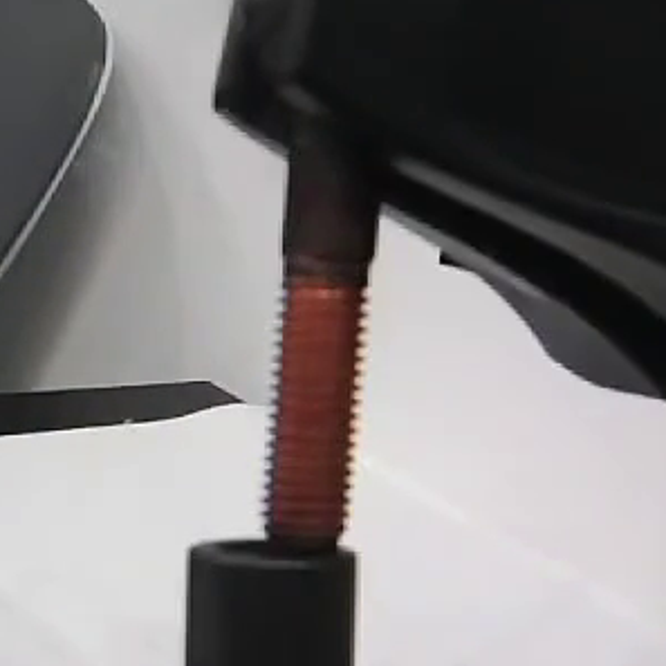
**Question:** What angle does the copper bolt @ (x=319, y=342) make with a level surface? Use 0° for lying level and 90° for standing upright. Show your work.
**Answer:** Ends: upper (x=337, y=123); lower (x=303, y=549)
Axis, lower to upper (right, down, forward): [0.08, -0.99, -0.10]
Up: [0.32, -0.92, -0.21]
Result: 74°

